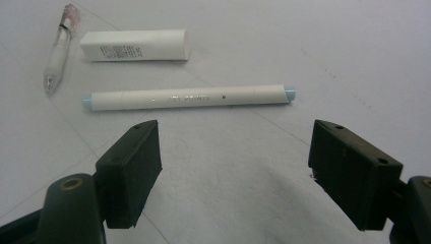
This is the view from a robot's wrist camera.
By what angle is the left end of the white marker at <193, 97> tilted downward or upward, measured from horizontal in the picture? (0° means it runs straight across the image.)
down by 3 degrees
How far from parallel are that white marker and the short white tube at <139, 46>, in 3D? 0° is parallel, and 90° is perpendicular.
6 degrees
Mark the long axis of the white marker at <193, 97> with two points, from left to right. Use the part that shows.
<82, 103> and <295, 93>
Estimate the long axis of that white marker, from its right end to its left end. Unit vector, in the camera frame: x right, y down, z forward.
x=-1.00, y=0.05, z=0.00
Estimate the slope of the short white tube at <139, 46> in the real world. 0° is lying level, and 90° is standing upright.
3 degrees
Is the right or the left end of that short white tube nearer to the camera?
right
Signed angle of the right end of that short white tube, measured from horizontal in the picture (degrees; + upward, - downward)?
3
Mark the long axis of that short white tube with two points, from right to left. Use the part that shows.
<190, 43> and <81, 49>
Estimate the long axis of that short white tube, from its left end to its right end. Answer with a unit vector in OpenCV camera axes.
x=0.99, y=-0.01, z=-0.10
